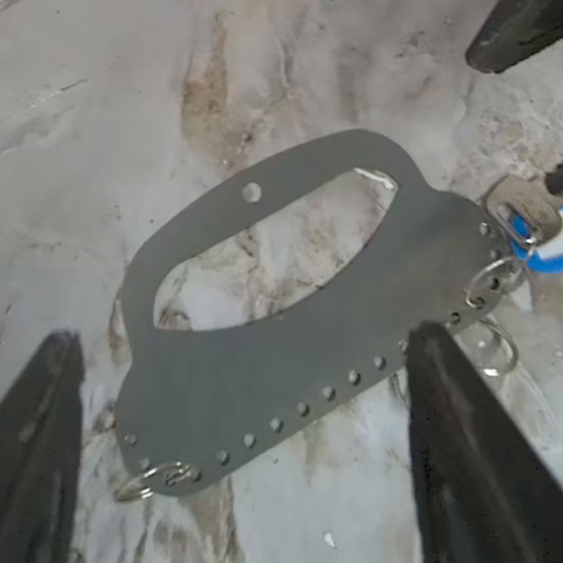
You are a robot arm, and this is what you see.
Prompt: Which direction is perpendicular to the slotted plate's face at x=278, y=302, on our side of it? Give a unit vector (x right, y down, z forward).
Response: (-0.05, -0.18, -0.98)

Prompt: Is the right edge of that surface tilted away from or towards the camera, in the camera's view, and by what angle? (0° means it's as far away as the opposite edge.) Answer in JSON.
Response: {"direction": "towards", "degrees": 3}

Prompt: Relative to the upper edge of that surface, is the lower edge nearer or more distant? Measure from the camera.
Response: nearer

